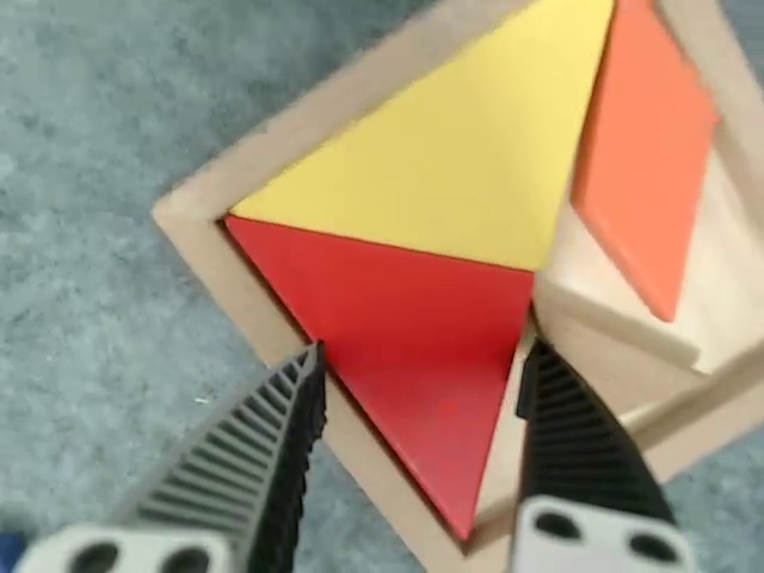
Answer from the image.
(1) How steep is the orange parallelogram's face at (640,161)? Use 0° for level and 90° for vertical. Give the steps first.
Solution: Normal (right, down, forward): (0.05, 0.19, -0.98)
Up: (0.05, 0.20, -0.98)
Result: 0 degrees
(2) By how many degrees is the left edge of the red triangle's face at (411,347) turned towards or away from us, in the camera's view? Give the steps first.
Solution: Normal (right, down, forward): (0.04, 0.20, -0.98)
Result: 6 degrees towards us
